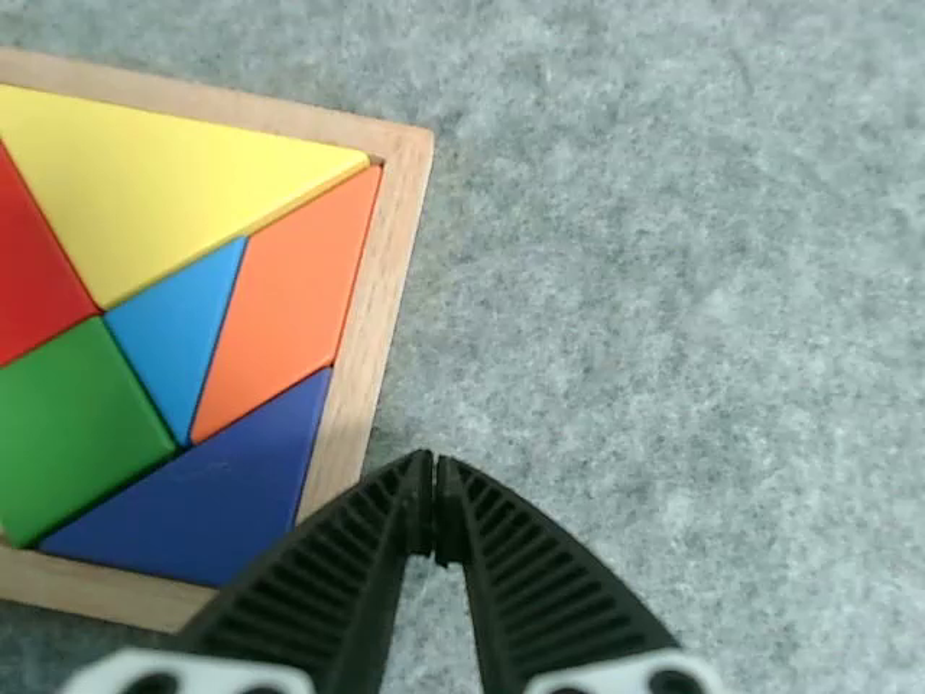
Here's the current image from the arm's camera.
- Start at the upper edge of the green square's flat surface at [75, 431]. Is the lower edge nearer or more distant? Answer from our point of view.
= nearer
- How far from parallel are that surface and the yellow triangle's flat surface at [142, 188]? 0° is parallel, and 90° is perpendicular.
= 2°
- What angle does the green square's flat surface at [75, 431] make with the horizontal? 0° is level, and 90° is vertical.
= 1°
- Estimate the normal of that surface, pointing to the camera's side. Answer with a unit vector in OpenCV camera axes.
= (0.02, -0.25, -0.97)
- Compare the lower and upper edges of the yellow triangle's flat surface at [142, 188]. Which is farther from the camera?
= the upper edge
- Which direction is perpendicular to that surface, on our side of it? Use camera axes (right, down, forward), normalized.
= (0.05, -0.27, -0.96)
